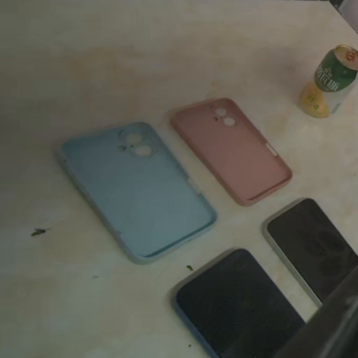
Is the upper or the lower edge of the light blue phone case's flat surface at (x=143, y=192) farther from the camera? The upper edge
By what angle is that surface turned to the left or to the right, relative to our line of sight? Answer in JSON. {"direction": "right", "degrees": 12}
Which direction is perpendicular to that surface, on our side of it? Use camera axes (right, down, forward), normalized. (0.22, -0.55, -0.81)
